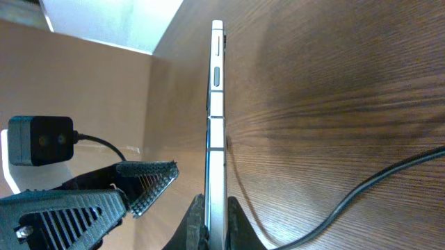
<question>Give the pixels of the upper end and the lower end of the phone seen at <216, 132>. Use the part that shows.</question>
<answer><218, 20> and <214, 249></answer>
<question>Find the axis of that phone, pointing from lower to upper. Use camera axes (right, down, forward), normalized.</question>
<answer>(0.00, -0.82, 0.57)</answer>
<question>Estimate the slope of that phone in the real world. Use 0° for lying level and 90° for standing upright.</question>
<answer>10 degrees</answer>
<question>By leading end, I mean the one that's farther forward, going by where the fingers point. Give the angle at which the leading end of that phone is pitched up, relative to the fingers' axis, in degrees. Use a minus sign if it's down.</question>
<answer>30</answer>
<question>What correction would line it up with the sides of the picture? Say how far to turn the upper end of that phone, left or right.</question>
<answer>Turn it left by 1 degree</answer>
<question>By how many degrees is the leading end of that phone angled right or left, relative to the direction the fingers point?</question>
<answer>0 degrees</answer>
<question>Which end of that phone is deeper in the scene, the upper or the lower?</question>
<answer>Upper</answer>
